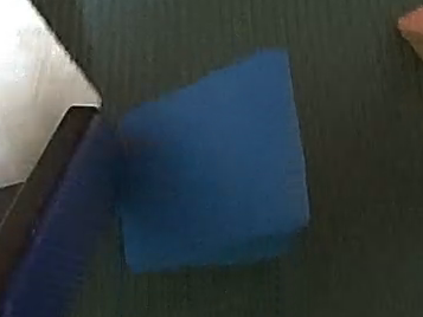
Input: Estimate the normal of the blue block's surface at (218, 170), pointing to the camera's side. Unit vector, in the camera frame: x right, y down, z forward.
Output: [-0.39, 0.08, -0.92]
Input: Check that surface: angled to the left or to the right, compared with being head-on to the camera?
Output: to the left
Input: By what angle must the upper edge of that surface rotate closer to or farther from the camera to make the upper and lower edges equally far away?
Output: turn it farther from the camera by 6 deg
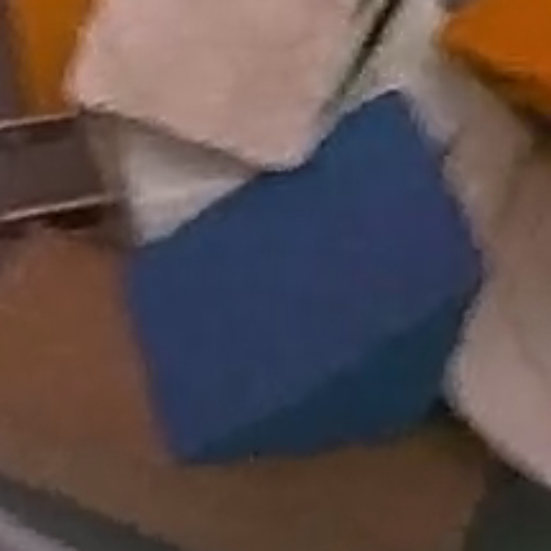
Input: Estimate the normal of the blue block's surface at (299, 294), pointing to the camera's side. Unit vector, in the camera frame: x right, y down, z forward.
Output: [-0.52, -0.44, -0.74]
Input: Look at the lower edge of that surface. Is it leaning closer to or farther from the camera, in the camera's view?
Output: closer to the camera
